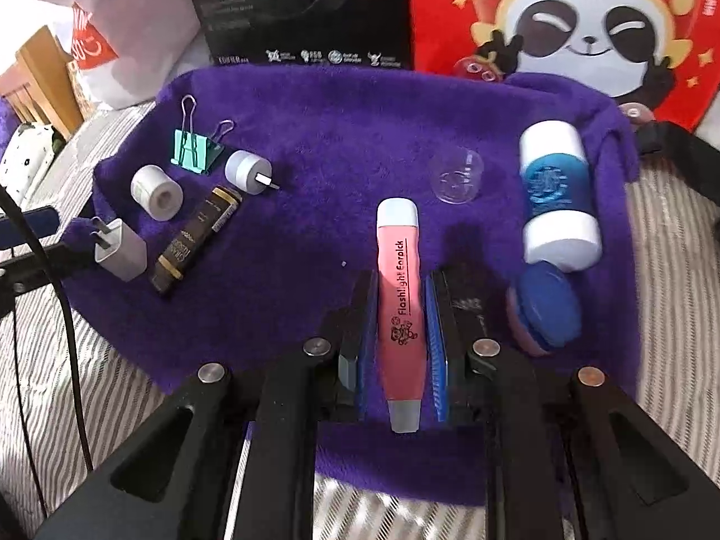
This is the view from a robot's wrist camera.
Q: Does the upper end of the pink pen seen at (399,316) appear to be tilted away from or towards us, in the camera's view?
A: away from us
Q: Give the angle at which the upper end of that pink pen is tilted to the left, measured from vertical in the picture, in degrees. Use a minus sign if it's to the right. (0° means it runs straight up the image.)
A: 2
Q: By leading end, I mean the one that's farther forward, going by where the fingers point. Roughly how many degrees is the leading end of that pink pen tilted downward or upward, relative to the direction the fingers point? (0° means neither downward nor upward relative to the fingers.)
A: 44° upward
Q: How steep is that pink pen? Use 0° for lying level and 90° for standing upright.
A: 5°
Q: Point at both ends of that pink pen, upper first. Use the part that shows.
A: (394,198) and (404,433)
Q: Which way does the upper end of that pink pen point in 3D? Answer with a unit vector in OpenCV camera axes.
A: (0.01, -0.95, 0.31)
